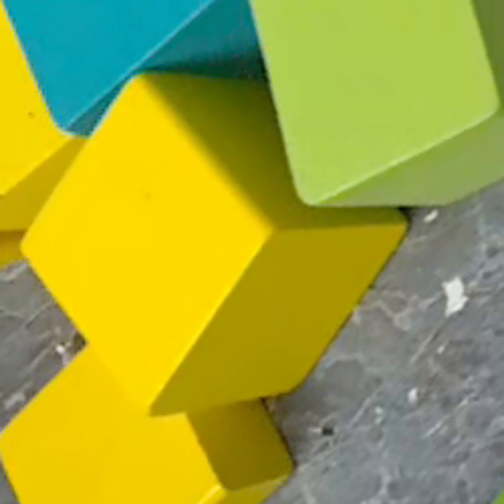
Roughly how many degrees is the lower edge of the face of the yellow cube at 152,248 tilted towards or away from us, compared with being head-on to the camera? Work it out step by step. Normal (right, down, forward): (-0.65, 0.04, -0.76)
Result: away from us by 3 degrees
